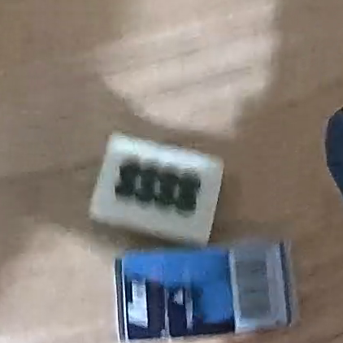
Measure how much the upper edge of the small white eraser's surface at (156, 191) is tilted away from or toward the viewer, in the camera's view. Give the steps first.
Normal (right, down, forward): x=0.06, y=-0.22, z=-0.97
Result: away from the viewer by 11 degrees
